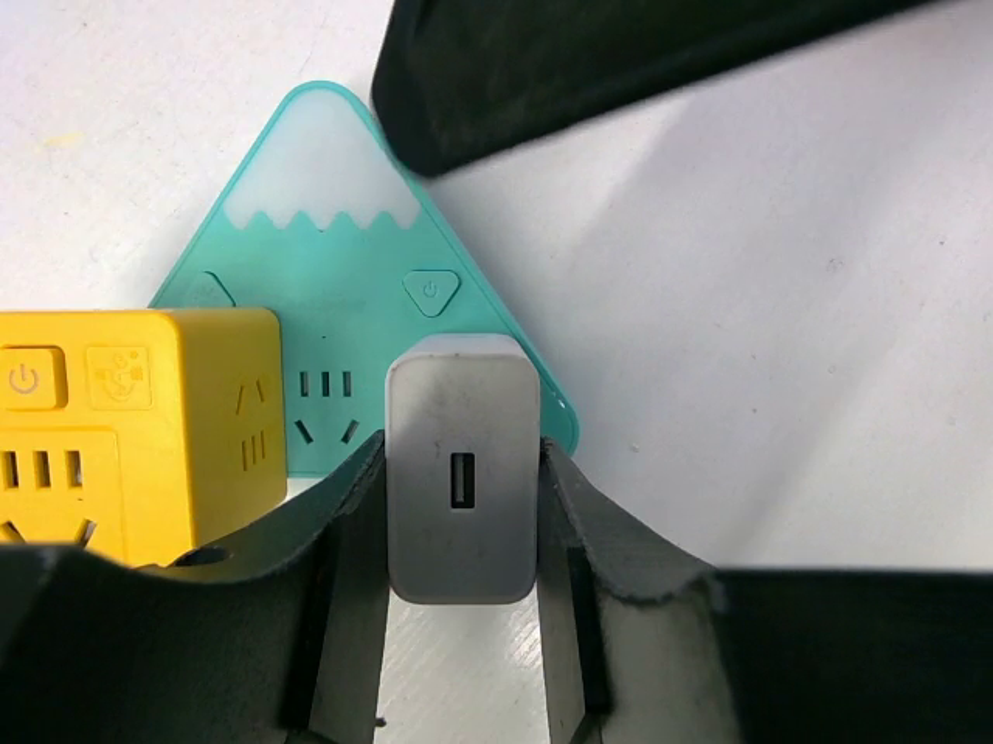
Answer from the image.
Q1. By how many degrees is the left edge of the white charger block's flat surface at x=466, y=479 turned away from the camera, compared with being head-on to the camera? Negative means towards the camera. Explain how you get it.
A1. Normal (right, down, forward): [0.05, 0.05, -1.00]
Result: 0

